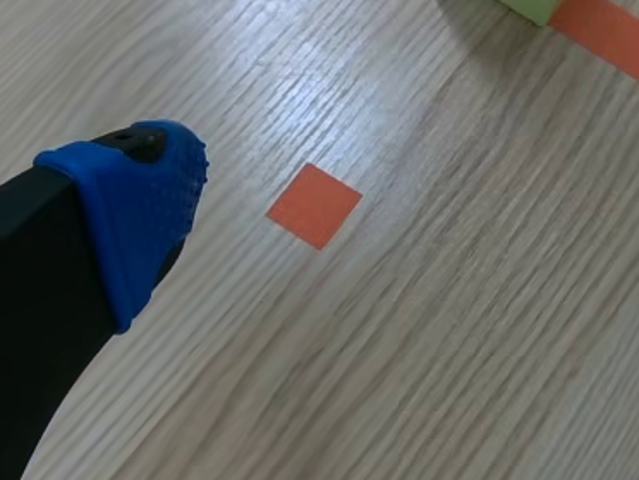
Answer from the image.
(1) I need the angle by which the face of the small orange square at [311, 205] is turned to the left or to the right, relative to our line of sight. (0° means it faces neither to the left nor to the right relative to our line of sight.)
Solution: 9° left
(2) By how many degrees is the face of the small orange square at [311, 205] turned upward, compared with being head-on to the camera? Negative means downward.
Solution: 16
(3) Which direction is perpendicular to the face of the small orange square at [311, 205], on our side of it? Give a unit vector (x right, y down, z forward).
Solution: [-0.14, -0.23, -0.96]
